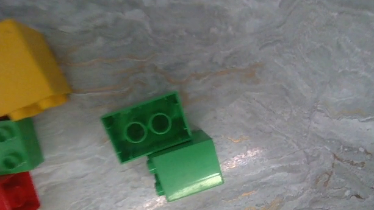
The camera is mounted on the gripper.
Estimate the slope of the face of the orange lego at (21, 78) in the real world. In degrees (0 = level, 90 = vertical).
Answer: 1 deg.
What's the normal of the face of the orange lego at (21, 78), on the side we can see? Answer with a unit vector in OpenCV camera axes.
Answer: x=0.17, y=0.09, z=-0.98
